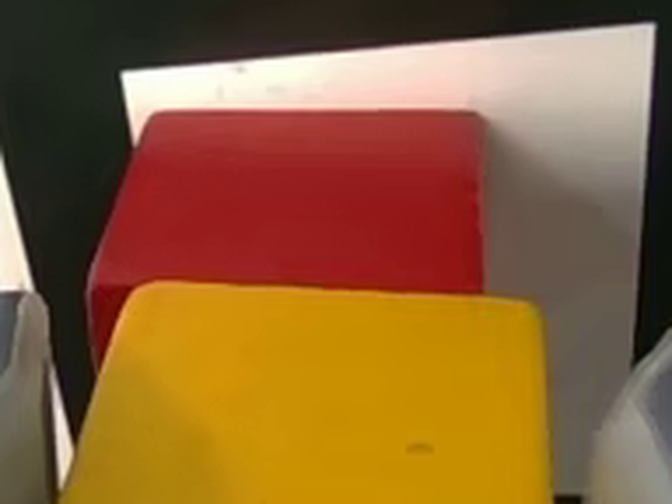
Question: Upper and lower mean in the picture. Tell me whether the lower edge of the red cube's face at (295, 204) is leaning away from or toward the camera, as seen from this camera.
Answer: Toward

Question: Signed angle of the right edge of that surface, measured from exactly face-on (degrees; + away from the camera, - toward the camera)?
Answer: -2

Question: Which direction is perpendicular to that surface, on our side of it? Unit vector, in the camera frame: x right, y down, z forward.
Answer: [0.00, -0.85, -0.53]

